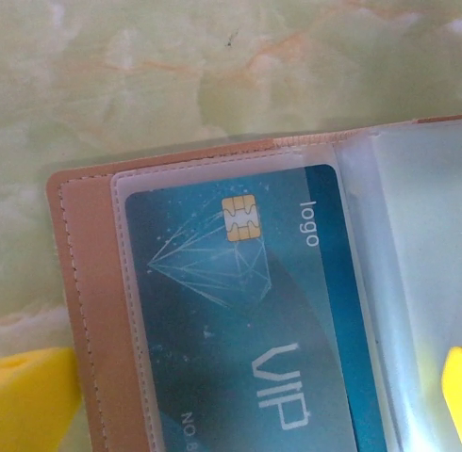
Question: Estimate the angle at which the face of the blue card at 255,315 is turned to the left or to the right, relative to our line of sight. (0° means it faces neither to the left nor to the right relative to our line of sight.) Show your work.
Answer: Normal (right, down, forward): [0.06, -0.07, -1.00]
Result: 7° right

